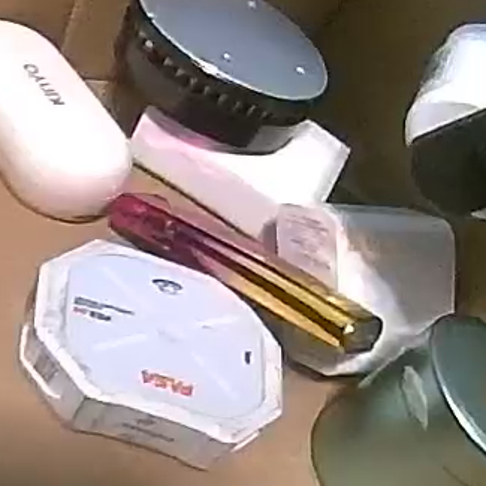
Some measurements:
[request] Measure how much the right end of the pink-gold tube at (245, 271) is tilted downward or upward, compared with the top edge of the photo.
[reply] 27 degrees down.
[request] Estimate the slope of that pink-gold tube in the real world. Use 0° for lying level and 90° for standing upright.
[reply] 26 degrees.
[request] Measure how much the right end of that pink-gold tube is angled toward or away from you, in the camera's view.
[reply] 25 degrees toward.
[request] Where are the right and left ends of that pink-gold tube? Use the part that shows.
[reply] (375, 345) and (109, 207)
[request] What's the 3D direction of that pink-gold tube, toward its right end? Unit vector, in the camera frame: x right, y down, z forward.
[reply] [0.82, 0.37, -0.43]
